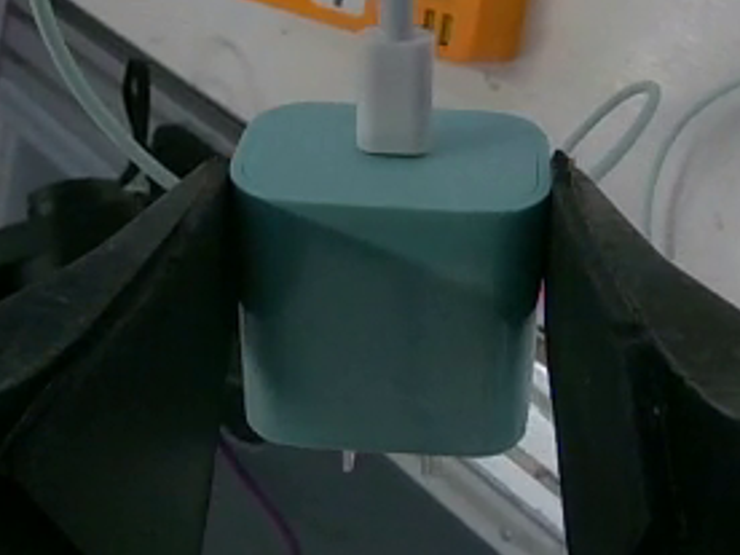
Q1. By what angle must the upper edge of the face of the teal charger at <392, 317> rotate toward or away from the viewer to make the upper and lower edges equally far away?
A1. turn it away from the viewer by 38 degrees

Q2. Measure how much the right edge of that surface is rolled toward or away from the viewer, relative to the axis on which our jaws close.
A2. toward the viewer by 3 degrees

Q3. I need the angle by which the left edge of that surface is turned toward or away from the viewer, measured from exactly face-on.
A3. away from the viewer by 6 degrees

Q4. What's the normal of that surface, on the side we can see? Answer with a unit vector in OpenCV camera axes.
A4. (-0.11, 0.58, -0.81)

